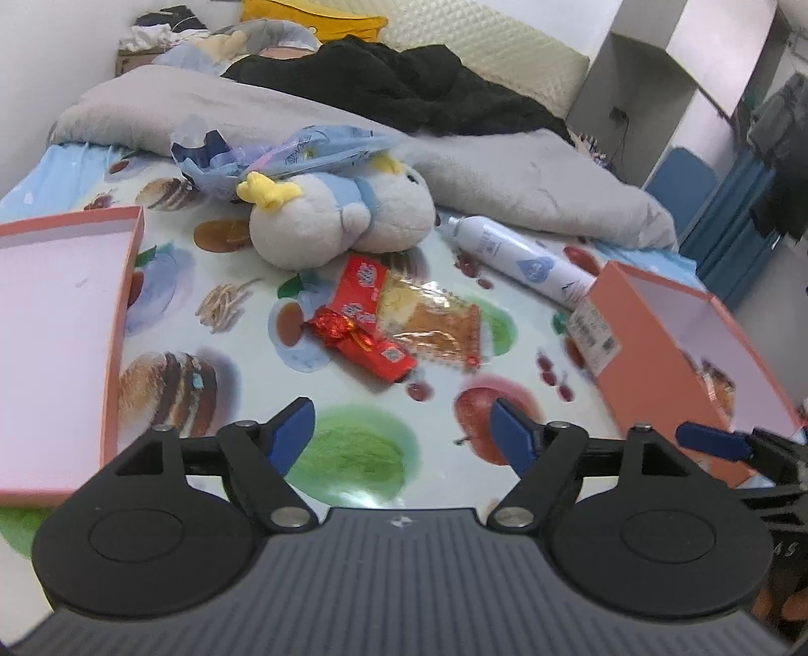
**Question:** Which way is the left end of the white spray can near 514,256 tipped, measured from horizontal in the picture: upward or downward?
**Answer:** Up.

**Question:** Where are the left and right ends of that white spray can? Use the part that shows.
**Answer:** 439,218 and 586,296

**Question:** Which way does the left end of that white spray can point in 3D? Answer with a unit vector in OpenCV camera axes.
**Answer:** [-0.88, -0.46, 0.09]

